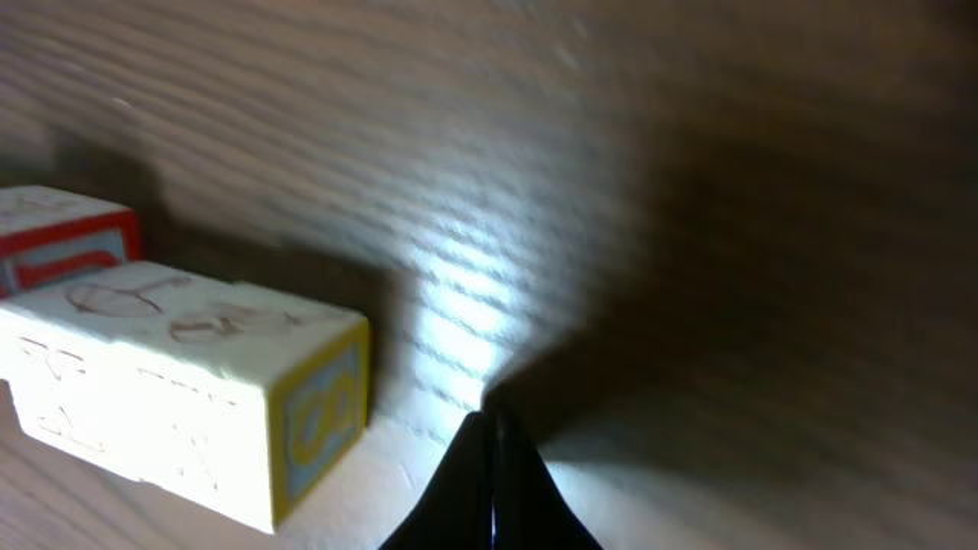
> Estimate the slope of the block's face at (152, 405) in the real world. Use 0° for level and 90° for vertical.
2 degrees
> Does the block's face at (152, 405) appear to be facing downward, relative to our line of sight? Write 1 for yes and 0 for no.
1
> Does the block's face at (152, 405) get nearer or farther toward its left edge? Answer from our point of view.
Farther
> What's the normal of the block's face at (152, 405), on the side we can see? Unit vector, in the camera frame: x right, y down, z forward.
x=-0.28, y=0.28, z=-0.92
